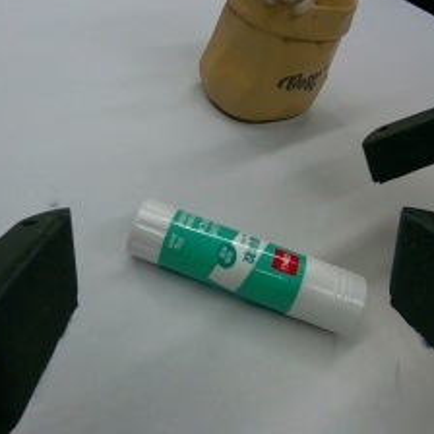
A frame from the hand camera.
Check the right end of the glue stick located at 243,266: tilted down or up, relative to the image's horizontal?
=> Down
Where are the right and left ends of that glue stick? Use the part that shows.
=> 362,309 and 133,225
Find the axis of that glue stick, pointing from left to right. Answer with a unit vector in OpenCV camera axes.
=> x=0.94, y=0.34, z=-0.05
